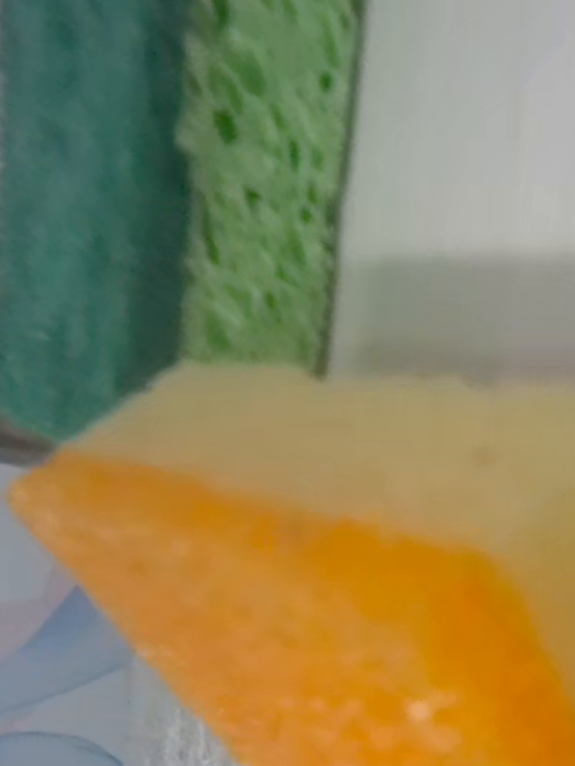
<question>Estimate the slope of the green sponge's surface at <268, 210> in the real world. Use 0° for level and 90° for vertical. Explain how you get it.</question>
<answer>Normal (right, down, forward): (0.18, -0.02, -0.98)
Up: (-0.92, -0.19, -0.34)
Result: 80°</answer>
